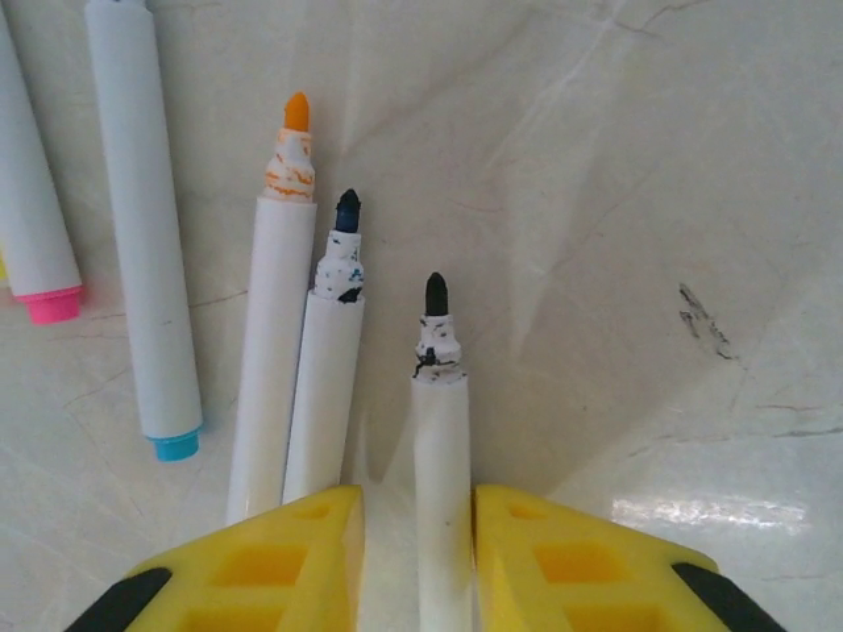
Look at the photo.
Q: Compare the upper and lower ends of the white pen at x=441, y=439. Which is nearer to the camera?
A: upper
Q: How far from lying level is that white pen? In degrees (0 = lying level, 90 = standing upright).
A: 4 deg
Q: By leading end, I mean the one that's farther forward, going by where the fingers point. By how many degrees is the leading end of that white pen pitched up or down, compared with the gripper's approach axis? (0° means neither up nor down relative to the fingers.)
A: up by 75 deg
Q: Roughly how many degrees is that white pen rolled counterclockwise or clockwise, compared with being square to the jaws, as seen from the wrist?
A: counterclockwise by 1 deg
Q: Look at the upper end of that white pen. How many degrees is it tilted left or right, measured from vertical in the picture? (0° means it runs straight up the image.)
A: left by 1 deg
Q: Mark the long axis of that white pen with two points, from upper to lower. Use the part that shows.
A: x=438, y=273 and x=444, y=631
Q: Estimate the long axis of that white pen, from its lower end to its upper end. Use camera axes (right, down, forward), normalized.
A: [-0.02, -0.98, -0.18]
